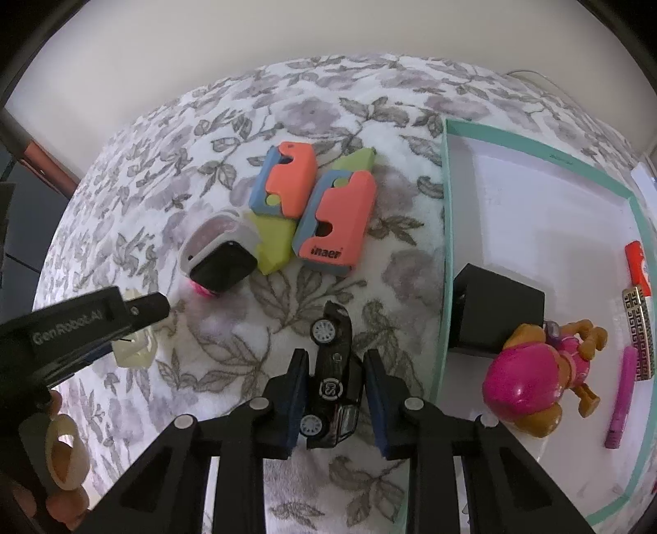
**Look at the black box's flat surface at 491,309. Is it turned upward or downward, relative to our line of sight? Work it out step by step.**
Normal (right, down, forward): (-0.13, -0.36, -0.93)
Result: up

